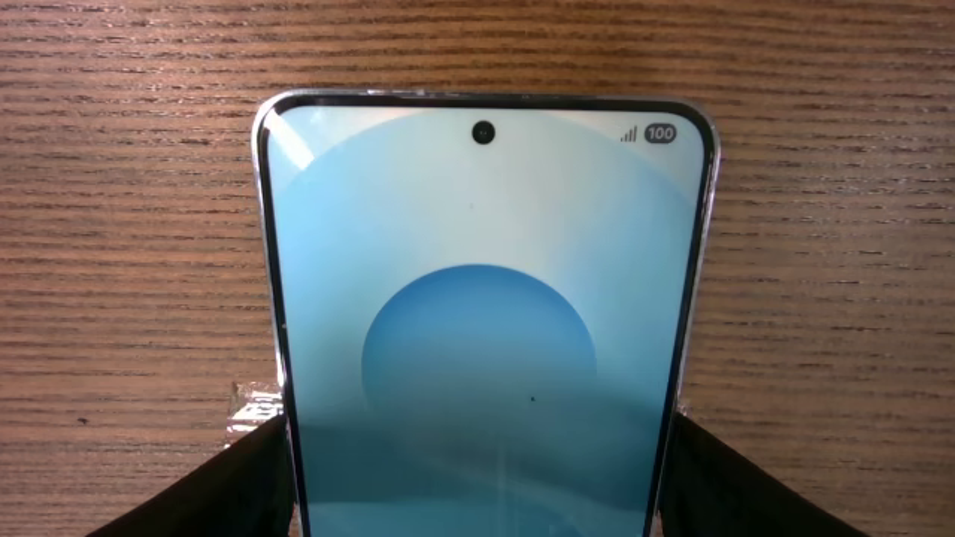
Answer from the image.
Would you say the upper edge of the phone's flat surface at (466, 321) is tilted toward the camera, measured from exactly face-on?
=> yes
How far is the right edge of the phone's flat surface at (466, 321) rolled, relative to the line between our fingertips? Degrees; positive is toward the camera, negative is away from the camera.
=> -1
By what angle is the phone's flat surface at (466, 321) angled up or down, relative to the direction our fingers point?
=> up by 10 degrees
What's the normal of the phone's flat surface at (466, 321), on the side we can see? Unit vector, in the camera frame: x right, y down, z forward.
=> x=0.01, y=0.28, z=-0.96
